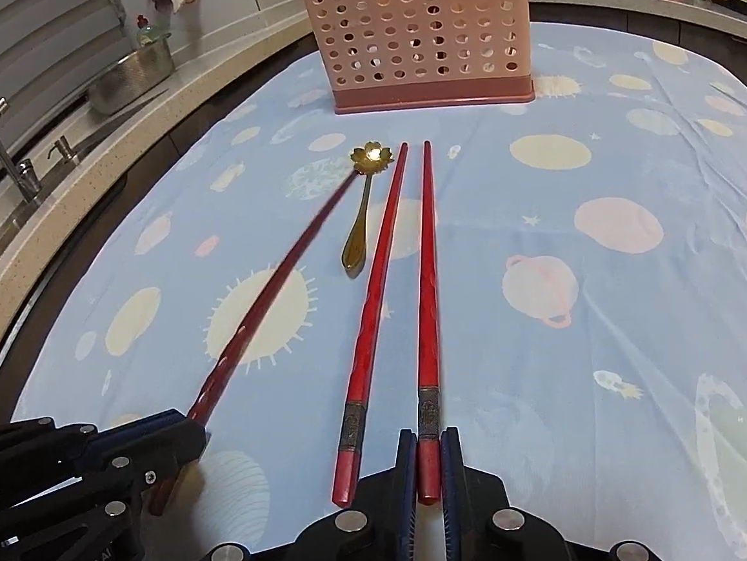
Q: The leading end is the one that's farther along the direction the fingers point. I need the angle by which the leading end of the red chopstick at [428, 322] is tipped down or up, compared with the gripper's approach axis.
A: up by 39°
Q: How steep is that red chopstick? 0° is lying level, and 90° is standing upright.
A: 2°
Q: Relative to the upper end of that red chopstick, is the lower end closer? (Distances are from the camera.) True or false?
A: true
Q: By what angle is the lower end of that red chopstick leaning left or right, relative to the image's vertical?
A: 0°
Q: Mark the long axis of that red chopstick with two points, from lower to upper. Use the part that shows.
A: [429, 504] and [427, 141]
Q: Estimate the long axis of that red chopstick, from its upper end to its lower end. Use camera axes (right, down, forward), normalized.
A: [-0.08, 0.71, -0.70]
